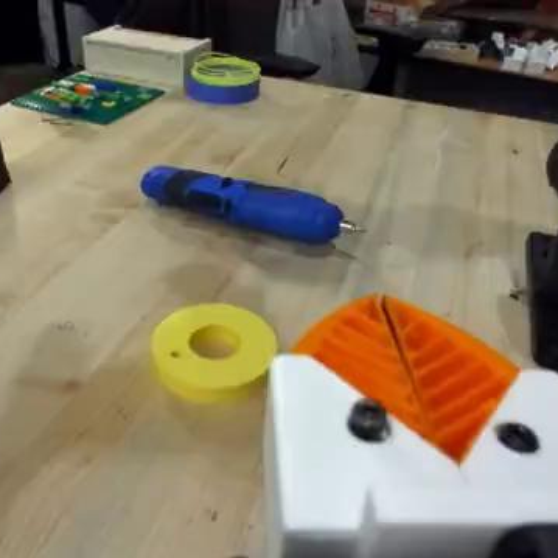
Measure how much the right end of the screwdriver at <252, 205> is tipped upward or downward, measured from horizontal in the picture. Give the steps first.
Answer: Ends: right <361, 231>; left <142, 178>
Result: 14 degrees downward.
